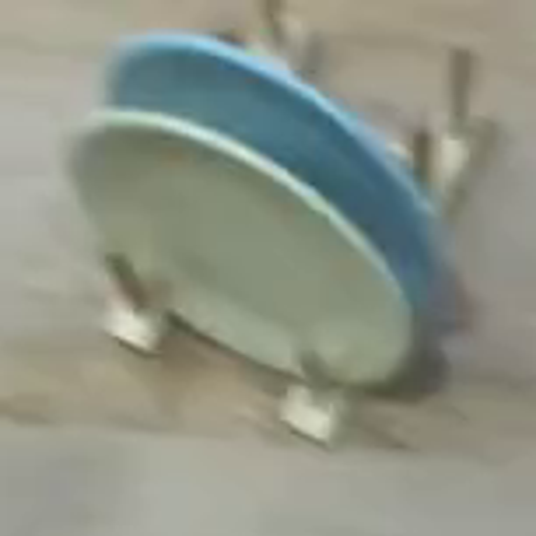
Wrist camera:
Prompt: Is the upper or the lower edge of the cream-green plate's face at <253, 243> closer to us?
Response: upper

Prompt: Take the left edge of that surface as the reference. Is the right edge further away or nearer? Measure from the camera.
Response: nearer

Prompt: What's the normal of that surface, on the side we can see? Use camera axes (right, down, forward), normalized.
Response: [-0.49, 0.76, -0.43]

